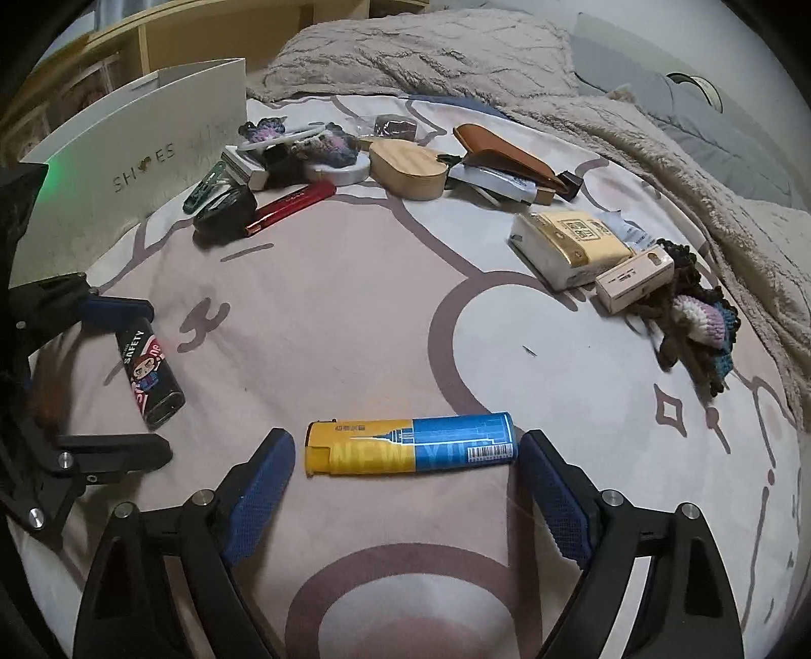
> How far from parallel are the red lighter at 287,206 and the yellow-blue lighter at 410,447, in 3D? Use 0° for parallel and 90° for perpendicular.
48°
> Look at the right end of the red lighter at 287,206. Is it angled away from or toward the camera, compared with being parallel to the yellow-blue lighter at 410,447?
Away from the camera
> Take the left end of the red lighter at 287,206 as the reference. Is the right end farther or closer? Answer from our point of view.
Farther
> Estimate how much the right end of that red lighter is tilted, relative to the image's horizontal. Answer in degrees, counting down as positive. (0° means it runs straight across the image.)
-27
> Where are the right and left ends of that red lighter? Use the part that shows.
334,183 and 242,231
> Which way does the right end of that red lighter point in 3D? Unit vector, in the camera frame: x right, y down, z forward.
[0.63, -0.58, 0.51]
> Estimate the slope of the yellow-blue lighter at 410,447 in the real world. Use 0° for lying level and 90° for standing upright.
2°
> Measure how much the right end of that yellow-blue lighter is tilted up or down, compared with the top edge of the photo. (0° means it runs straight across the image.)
2° up
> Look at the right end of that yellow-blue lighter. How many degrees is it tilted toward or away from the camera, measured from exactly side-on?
4° away from the camera
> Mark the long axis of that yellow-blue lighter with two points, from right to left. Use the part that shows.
517,440 and 304,447
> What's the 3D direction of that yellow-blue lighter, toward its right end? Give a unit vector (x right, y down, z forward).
[1.00, -0.01, 0.06]
